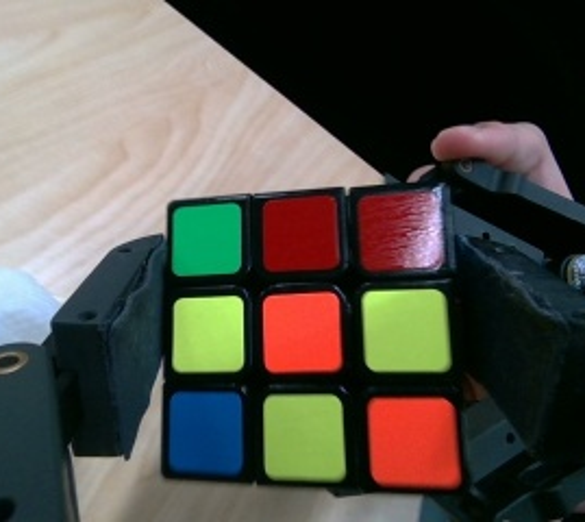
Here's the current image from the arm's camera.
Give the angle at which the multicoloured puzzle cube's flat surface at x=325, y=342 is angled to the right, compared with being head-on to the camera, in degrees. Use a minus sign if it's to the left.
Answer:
-3
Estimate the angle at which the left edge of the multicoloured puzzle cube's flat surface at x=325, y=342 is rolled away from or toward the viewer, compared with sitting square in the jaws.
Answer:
away by 10°
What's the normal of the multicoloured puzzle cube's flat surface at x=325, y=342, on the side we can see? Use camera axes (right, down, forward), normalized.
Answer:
x=-0.11, y=-0.23, z=-0.97
